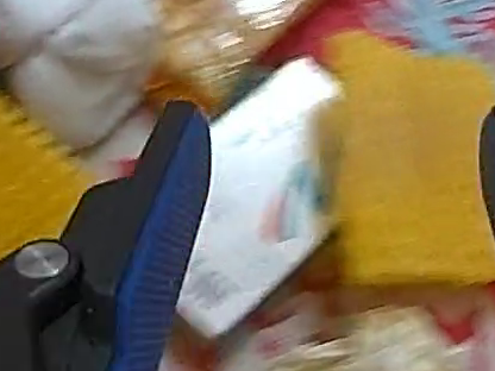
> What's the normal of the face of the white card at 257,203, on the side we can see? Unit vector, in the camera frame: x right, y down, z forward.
x=0.12, y=-0.38, z=-0.92
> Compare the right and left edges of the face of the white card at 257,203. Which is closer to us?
The left edge
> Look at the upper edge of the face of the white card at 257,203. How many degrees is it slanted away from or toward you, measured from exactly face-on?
21° away from me
